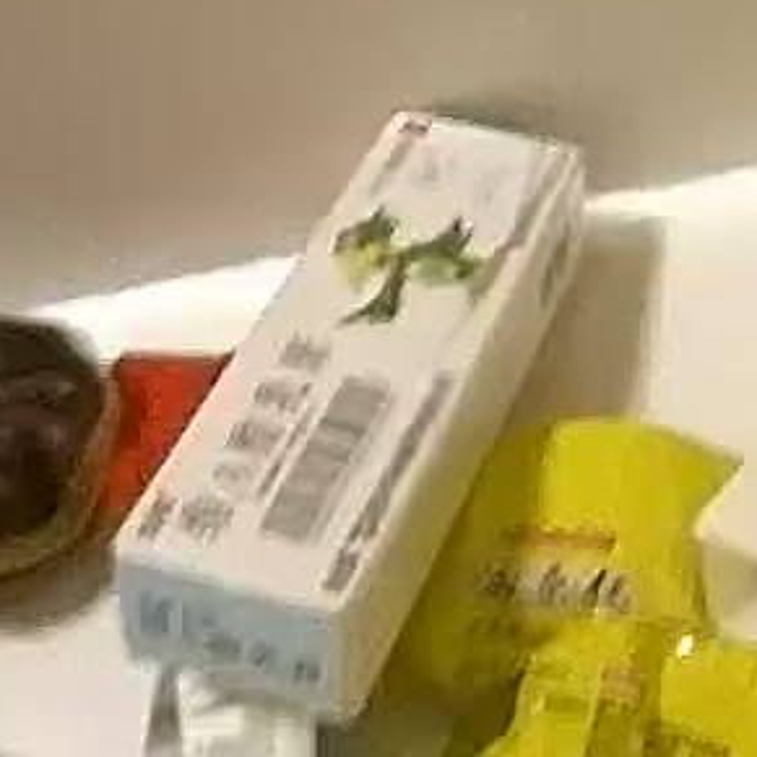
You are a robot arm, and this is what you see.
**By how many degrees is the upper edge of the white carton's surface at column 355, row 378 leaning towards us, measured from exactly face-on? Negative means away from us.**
-47

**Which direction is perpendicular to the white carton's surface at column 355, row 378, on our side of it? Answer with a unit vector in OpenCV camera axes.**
[-0.01, -0.74, -0.68]

